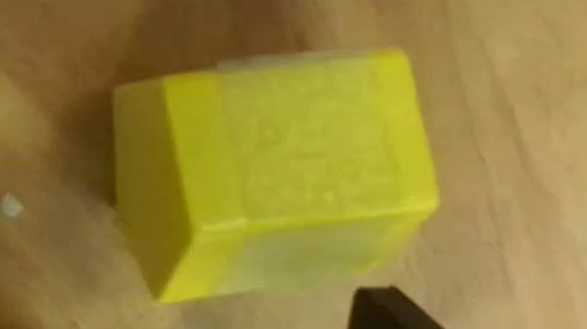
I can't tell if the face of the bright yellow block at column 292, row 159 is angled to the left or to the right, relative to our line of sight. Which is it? right
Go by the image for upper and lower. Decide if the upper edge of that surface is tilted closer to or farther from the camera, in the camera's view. farther
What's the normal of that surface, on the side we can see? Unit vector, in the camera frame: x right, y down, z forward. x=0.39, y=-0.30, z=-0.87
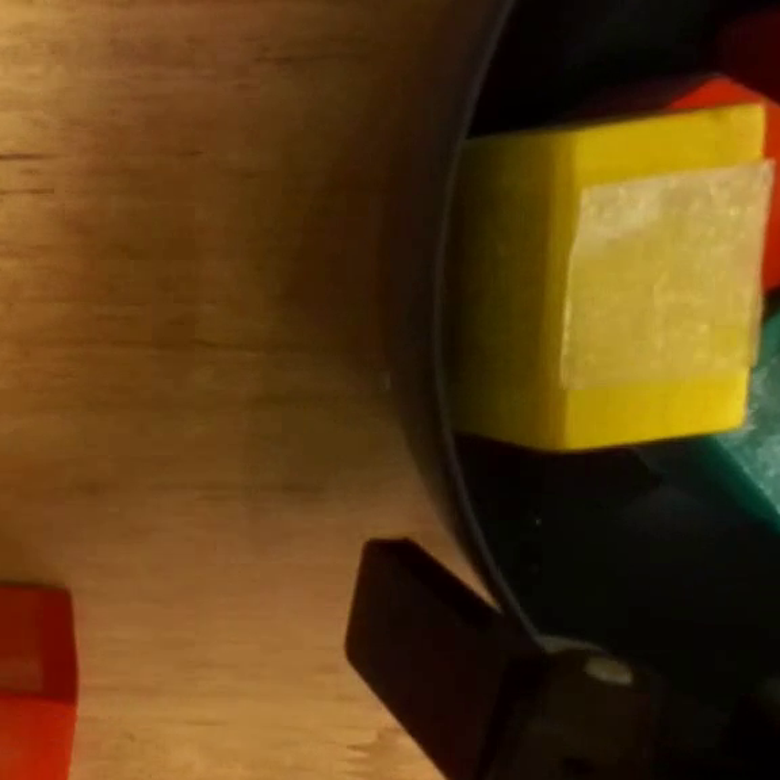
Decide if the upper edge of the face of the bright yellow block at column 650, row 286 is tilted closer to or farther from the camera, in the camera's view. closer
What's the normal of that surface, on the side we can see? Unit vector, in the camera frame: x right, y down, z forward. x=0.34, y=0.22, z=-0.91
